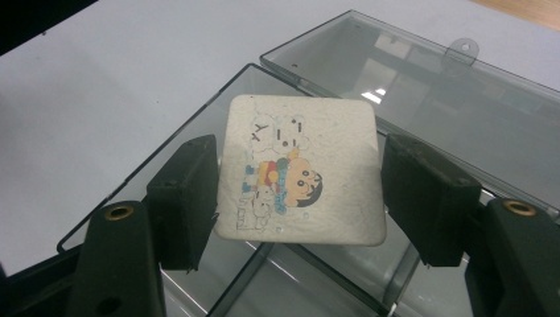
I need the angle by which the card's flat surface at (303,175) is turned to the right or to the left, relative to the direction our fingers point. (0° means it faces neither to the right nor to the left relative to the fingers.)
To the right by 1 degree.
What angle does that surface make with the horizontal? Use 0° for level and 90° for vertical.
10 degrees.
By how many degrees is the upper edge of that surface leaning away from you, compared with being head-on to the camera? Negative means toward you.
17
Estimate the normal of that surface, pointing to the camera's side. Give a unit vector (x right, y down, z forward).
[0.02, -0.34, -0.94]
